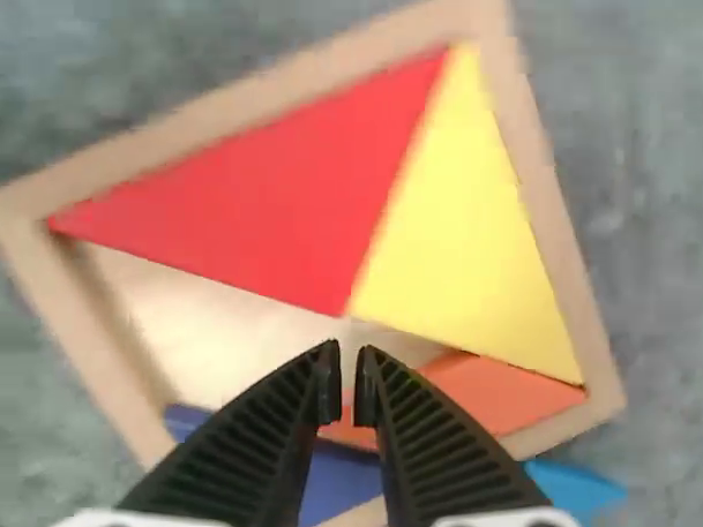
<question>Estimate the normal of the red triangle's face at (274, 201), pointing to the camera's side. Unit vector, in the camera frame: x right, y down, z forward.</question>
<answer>x=0.10, y=0.23, z=-0.97</answer>
